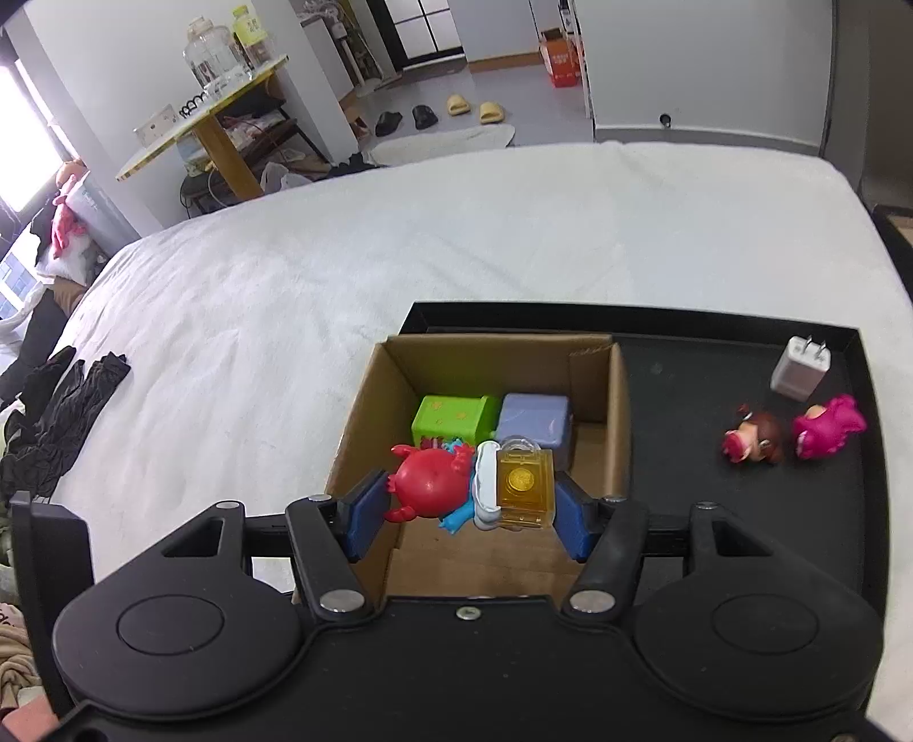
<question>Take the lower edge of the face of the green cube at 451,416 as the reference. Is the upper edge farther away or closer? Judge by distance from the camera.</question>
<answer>Farther away.</answer>
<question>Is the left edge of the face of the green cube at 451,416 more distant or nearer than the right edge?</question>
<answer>More distant.</answer>
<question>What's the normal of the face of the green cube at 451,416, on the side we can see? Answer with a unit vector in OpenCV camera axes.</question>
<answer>(-0.32, -0.61, -0.72)</answer>
